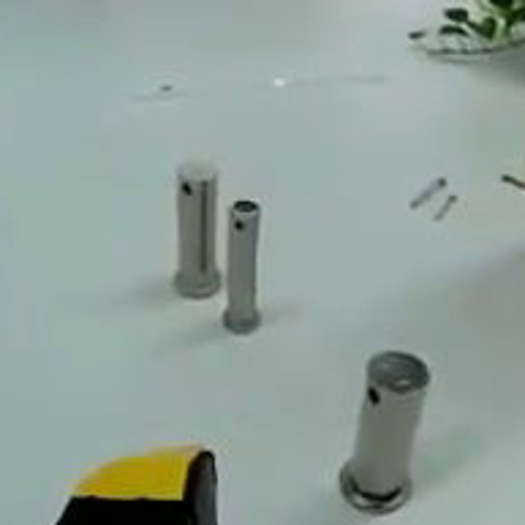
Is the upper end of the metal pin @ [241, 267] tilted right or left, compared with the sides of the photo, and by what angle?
1° right
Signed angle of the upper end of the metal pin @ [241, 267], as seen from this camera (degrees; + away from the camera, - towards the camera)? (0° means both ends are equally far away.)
-39
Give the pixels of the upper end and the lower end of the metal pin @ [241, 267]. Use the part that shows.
[244, 202] and [241, 333]
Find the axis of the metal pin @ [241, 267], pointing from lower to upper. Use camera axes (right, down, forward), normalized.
(0.04, -0.79, -0.61)
